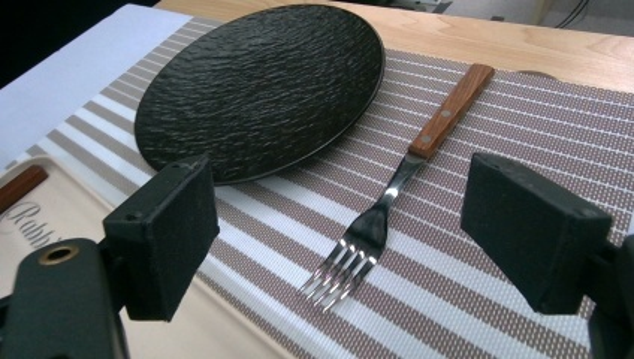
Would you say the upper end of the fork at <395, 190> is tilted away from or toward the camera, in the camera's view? away
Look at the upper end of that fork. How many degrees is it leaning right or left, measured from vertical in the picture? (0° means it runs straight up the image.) 34 degrees right
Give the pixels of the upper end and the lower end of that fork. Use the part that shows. <480, 62> and <317, 306>
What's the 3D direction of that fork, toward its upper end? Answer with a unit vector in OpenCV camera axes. (0.58, -0.78, 0.22)
